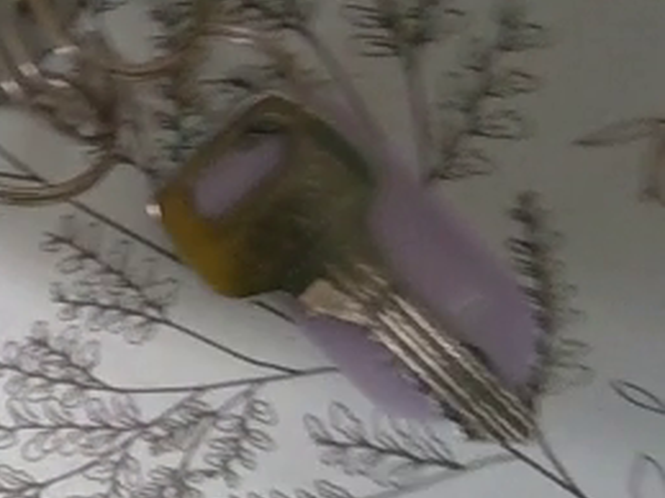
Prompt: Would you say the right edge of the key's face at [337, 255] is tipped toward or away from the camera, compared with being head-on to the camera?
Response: Away from the camera

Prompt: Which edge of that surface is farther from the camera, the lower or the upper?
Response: The lower edge

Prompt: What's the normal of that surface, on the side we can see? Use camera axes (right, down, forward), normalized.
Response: (0.20, 0.19, -0.96)

